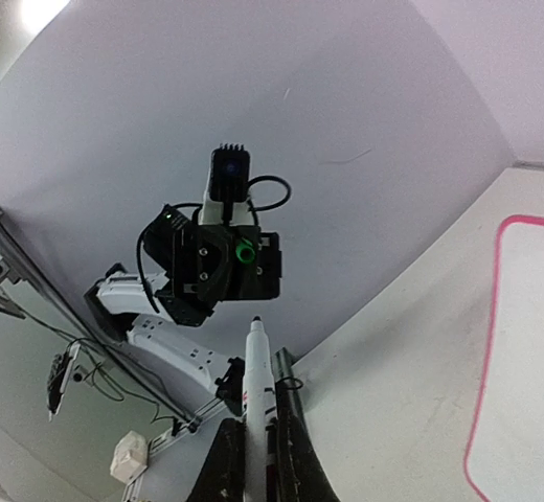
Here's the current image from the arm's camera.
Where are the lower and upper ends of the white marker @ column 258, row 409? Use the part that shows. column 258, row 501 and column 258, row 317
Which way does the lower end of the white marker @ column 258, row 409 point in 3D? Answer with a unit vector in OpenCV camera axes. [0.03, 0.39, -0.92]
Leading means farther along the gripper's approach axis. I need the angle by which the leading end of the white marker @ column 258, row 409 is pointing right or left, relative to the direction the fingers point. 0°
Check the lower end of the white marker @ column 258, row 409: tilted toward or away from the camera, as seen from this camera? toward
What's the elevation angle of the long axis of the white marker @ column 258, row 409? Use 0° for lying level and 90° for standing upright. 5°
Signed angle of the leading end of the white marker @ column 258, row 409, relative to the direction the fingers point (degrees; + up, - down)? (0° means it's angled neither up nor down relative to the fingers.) -4
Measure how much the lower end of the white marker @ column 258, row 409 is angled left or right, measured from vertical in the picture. 0°
